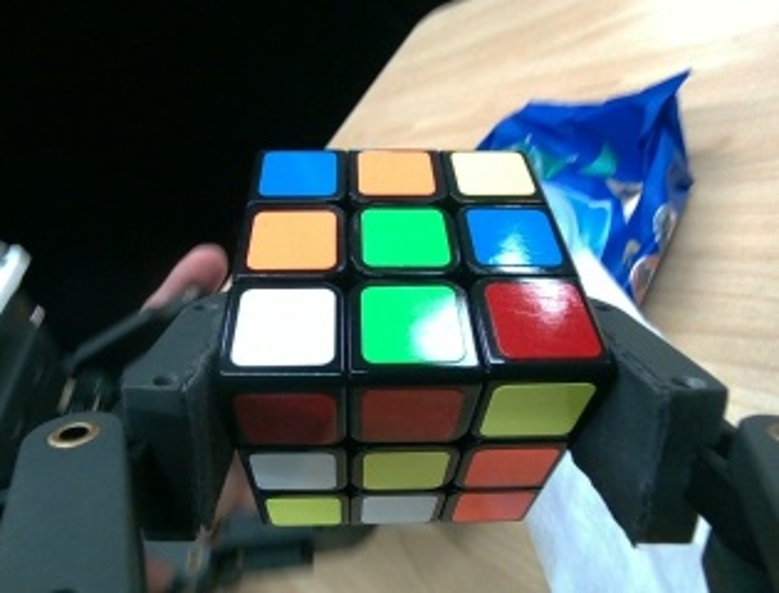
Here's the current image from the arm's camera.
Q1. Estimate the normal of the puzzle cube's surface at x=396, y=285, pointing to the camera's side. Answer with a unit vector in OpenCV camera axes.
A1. [0.06, -0.65, -0.76]

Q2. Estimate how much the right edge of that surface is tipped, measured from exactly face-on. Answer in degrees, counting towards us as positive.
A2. -6

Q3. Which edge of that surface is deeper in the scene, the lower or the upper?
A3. Upper.

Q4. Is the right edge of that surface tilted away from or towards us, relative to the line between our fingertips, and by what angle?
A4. 0°.

